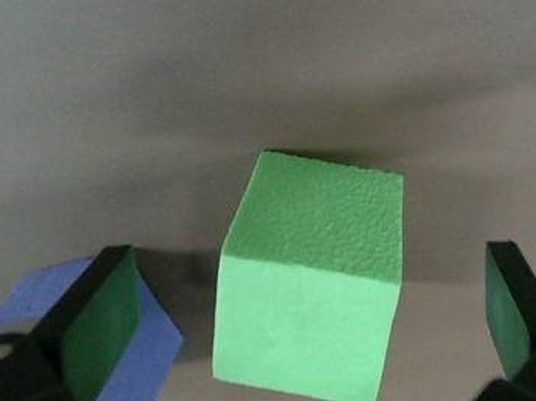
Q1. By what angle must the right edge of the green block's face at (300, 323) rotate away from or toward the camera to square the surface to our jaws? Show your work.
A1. Normal (right, down, forward): [-0.22, 0.57, -0.80]
Line between the fingertips: [0.99, 0.00, -0.13]
Result: Turn it 6 deg away from the camera.

